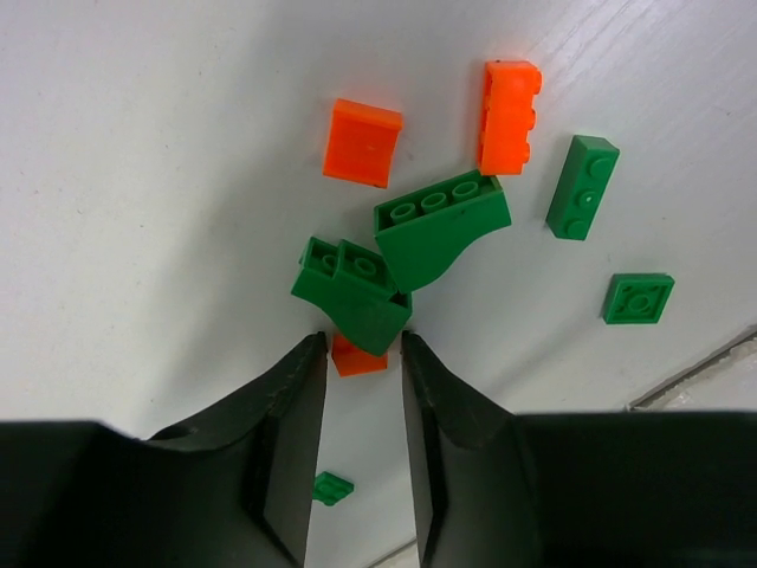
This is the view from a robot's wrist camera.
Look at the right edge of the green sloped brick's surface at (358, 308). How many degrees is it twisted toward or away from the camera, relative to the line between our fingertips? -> 2 degrees toward
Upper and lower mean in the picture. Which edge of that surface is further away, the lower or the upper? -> lower
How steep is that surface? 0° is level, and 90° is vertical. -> 2 degrees
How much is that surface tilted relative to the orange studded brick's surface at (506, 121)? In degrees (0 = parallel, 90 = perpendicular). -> 4 degrees
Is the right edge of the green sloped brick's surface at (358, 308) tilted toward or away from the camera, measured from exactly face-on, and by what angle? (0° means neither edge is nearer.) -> 5 degrees toward
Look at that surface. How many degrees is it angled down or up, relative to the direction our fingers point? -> 13 degrees up
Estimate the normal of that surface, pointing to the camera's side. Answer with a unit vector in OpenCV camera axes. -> x=-0.03, y=0.59, z=-0.81
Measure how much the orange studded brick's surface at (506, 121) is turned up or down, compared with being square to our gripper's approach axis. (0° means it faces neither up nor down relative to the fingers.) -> 17 degrees up
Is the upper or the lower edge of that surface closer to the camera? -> upper
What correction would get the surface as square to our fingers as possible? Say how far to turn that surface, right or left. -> turn it 3 degrees right
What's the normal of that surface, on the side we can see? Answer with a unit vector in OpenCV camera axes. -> x=-0.05, y=0.54, z=-0.84
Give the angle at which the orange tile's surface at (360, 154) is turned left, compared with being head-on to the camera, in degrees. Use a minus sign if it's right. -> -2
